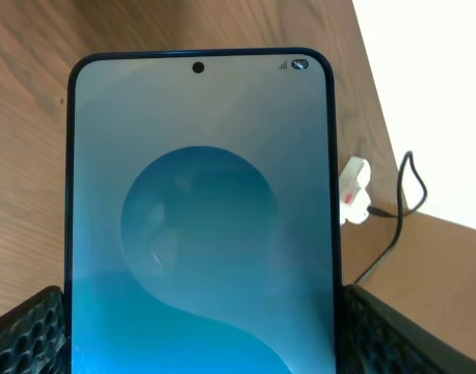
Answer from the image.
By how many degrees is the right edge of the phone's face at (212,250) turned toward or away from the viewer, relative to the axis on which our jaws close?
0°.
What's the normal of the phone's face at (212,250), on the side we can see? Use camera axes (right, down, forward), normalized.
[0.12, -0.01, -0.99]
